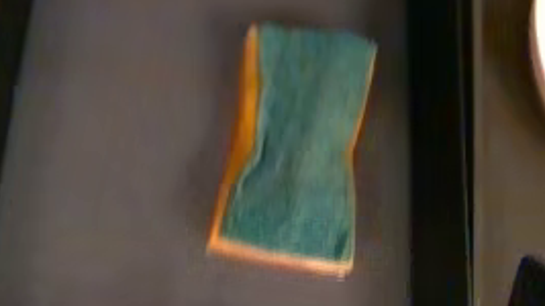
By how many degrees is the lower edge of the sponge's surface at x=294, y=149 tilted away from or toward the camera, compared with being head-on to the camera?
toward by 12°

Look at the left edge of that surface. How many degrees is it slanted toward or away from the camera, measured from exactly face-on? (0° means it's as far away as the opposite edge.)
toward by 13°

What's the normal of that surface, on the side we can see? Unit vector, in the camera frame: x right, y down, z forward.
x=0.20, y=-0.20, z=-0.96

